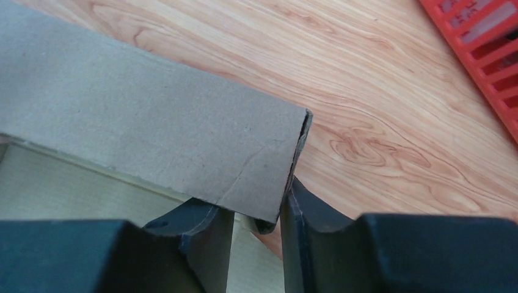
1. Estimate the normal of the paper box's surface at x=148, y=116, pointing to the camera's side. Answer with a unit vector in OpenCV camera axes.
(0.16, -0.29, -0.94)
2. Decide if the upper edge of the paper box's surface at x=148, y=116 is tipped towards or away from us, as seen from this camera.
away from us
